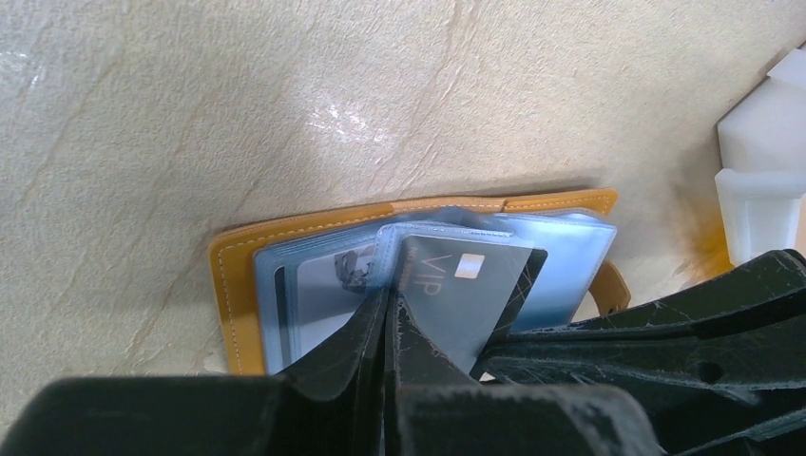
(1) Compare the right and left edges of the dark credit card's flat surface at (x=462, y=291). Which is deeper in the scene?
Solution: the right edge
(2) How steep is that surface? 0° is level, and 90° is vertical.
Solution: 12 deg
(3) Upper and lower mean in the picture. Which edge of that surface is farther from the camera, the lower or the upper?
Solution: the lower edge
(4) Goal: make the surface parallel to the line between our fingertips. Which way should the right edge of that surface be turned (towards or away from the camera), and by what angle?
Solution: turn it towards the camera by 16 deg
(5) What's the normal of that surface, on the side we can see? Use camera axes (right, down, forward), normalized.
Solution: x=0.27, y=0.49, z=-0.83
